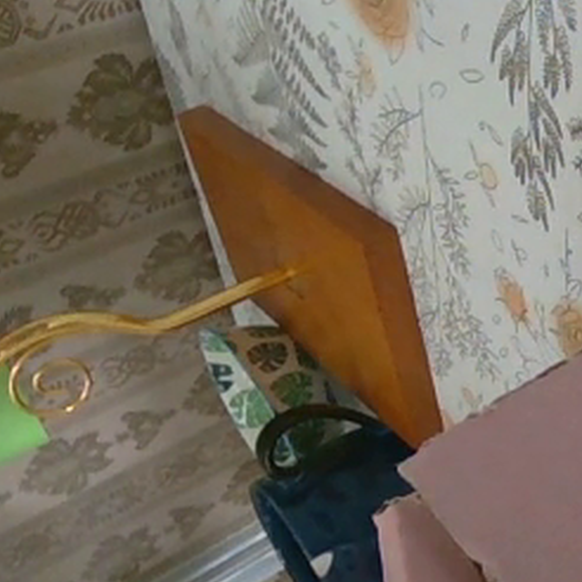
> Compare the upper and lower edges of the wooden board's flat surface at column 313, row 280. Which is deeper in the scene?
the lower edge
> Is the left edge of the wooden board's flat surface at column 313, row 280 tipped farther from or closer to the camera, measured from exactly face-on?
farther from the camera
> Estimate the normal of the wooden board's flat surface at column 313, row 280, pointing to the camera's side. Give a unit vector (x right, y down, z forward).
(-0.87, 0.43, -0.26)
